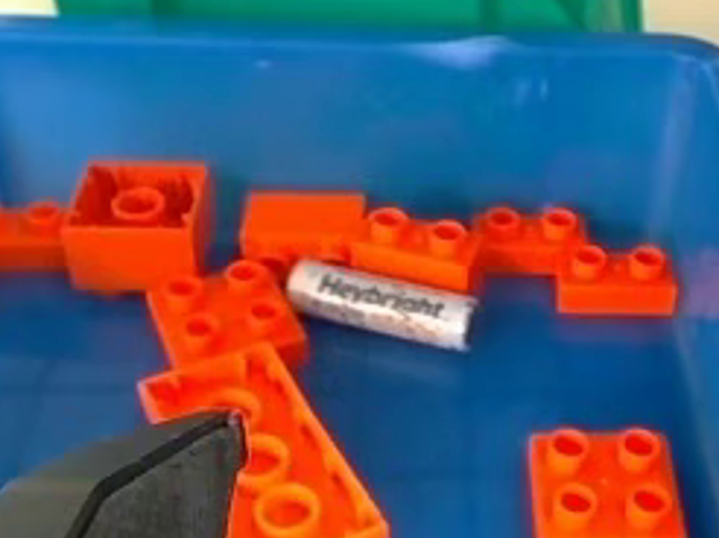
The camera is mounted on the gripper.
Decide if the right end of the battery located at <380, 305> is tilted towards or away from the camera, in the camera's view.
towards the camera
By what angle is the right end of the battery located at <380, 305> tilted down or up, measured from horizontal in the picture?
13 deg down
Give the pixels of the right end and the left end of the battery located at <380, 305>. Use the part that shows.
<470, 326> and <288, 284>
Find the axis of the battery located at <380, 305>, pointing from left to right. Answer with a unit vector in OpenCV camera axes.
x=0.93, y=0.21, z=-0.32
